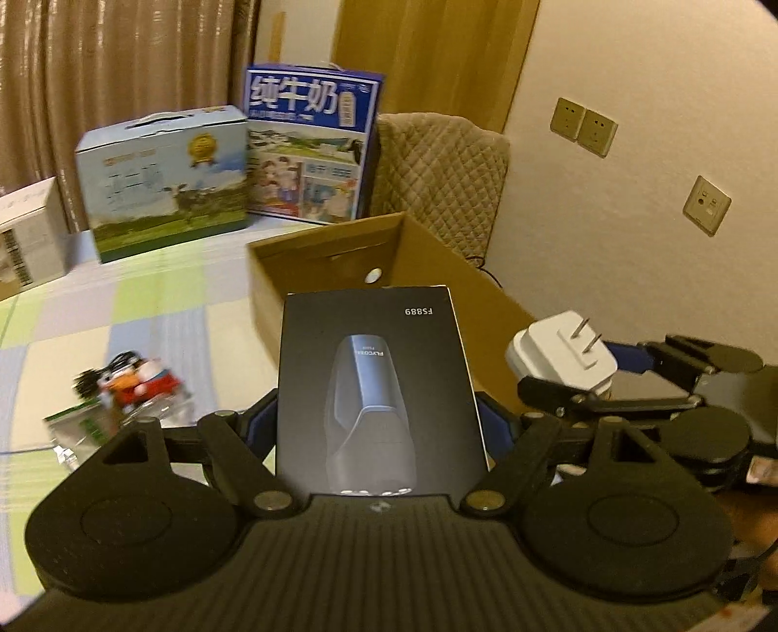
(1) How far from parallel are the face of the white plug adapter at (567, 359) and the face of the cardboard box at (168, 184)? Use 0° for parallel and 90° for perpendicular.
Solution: 89 degrees
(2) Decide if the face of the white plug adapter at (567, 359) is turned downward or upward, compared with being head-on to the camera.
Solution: Up
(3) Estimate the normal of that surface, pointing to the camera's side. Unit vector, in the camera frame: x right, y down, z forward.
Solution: x=0.05, y=-0.65, z=-0.76
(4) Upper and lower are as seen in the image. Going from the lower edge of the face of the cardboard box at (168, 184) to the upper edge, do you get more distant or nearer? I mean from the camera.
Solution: Nearer
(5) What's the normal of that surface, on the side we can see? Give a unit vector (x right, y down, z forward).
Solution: x=0.54, y=0.65, z=-0.53
